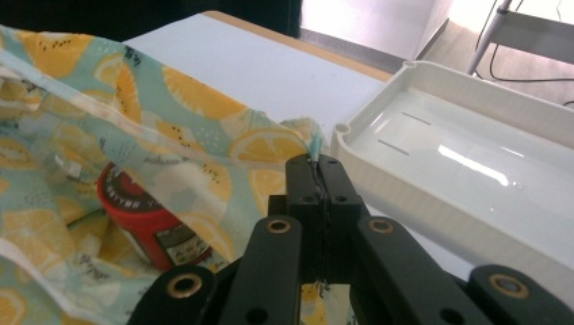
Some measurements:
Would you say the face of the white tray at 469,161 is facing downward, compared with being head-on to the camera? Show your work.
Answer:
Normal (right, down, forward): [0.03, -0.67, -0.74]
Result: no
